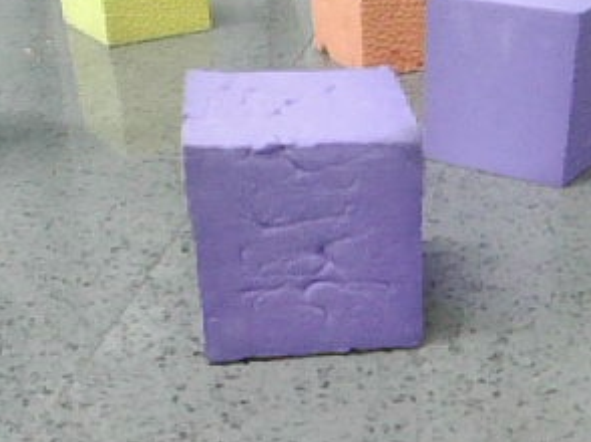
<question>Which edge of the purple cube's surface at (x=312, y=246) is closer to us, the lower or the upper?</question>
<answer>Upper</answer>
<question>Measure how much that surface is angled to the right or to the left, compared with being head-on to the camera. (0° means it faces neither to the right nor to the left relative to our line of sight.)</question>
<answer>5° right</answer>
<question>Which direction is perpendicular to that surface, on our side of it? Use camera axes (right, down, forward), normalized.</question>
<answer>[0.06, 0.37, -0.93]</answer>
